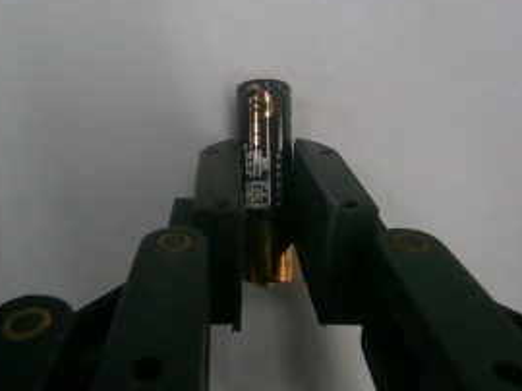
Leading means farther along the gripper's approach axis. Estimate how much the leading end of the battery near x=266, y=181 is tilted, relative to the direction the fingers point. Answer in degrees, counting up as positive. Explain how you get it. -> Ends: upper x=263, y=79; lower x=270, y=285
Axis, lower to upper (right, down, forward): [-0.03, -1.00, -0.05]
Fingers: [-0.08, -0.39, 0.92]
Result: 70
